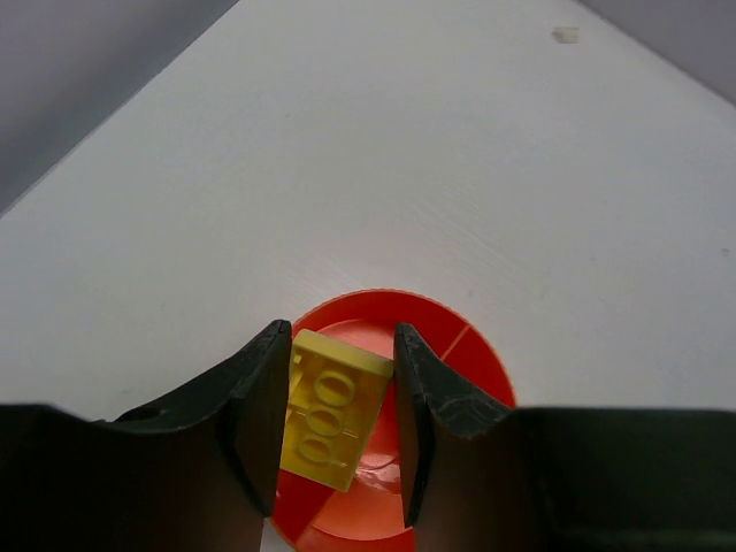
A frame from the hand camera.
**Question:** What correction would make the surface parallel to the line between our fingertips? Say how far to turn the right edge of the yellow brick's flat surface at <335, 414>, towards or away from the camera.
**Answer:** Turn it 8 degrees away from the camera

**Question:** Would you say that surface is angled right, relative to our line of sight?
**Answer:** No

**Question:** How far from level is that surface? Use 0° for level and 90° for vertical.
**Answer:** 34 degrees

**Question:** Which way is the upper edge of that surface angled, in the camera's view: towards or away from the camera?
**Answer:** Towards

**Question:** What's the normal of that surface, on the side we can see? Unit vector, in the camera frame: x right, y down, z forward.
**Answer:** [-0.13, 0.22, -0.97]

